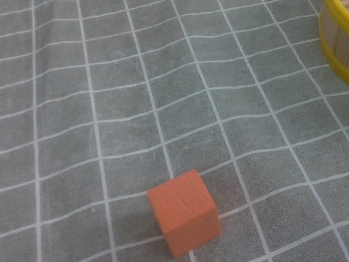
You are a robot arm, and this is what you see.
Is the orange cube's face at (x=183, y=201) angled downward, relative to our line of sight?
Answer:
nope
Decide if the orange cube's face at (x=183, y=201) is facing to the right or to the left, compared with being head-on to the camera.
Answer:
to the left
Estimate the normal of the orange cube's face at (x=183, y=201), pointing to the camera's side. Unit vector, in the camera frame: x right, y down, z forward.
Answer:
x=-0.16, y=-0.64, z=-0.75
